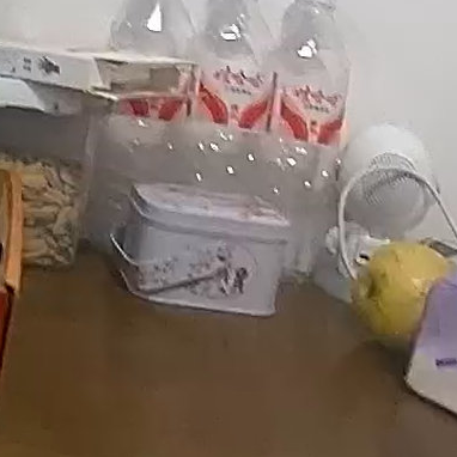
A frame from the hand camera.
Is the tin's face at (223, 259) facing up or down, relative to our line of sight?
Down.
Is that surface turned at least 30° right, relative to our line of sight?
No.
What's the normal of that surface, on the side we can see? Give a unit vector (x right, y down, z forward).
[0.30, 0.23, -0.92]
